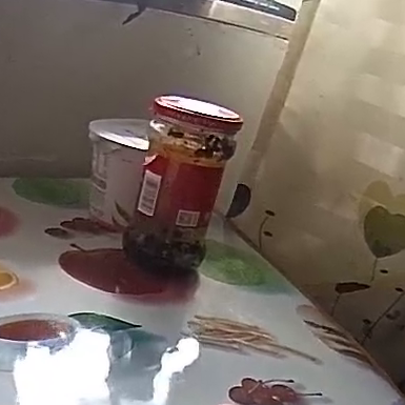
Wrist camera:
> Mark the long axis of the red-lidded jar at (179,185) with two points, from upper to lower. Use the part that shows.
(199,99) and (160,271)
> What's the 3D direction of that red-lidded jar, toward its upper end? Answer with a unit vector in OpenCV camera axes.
x=0.22, y=-0.93, z=-0.28
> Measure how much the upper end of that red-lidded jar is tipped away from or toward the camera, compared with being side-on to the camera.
Toward the camera by 15°
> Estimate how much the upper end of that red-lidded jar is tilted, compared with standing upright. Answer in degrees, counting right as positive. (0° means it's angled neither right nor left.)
-2
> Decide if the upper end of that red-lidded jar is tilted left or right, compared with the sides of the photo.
Right
